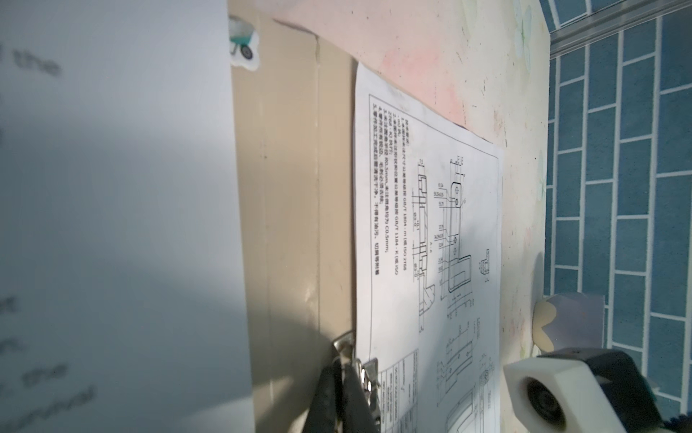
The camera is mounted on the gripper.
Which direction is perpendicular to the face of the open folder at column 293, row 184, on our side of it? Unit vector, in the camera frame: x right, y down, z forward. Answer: x=0.68, y=-0.04, z=-0.73
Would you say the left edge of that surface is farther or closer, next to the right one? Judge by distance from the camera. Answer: Closer.
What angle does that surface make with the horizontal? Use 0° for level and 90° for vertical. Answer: 2 deg.
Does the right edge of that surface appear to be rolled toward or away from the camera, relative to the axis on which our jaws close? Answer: Away.
